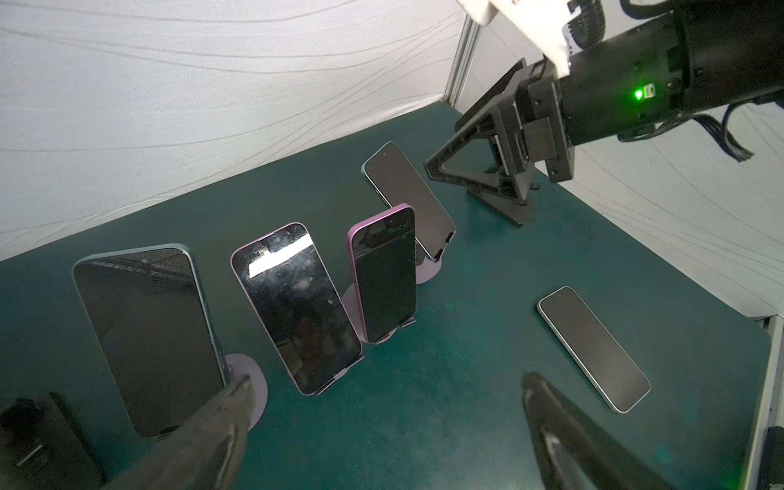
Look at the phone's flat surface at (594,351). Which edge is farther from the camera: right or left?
Right.

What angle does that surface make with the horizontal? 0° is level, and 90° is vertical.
2°.

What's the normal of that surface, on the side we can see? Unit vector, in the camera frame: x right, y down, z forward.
x=0.14, y=-0.54, z=-0.83

